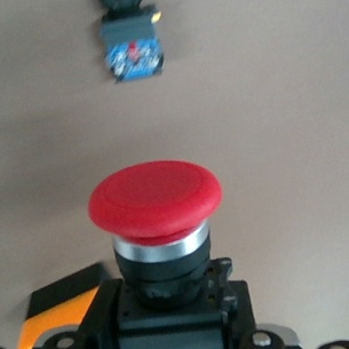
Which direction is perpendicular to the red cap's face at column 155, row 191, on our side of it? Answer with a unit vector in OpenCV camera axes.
[-0.08, -0.86, -0.50]
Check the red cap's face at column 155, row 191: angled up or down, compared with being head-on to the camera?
up
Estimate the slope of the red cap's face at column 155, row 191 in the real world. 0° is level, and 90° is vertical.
90°
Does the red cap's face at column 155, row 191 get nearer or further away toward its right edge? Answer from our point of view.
nearer
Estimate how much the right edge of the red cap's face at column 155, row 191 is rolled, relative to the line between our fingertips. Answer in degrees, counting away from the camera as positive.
-2
